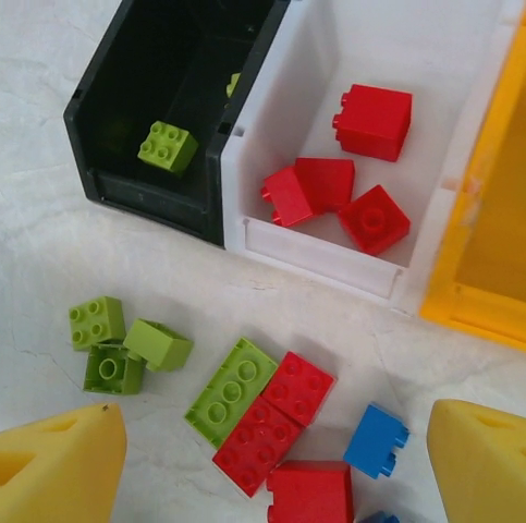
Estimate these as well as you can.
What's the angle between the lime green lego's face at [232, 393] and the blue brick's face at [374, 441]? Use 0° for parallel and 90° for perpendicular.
2 degrees

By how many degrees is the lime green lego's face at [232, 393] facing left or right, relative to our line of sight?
left by 20 degrees

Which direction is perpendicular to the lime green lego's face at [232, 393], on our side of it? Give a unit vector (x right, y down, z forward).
[-0.29, -0.25, -0.93]

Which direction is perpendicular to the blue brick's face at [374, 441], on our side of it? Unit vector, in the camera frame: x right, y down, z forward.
[-0.32, -0.25, -0.91]

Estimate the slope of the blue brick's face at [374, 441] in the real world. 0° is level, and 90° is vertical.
1 degree

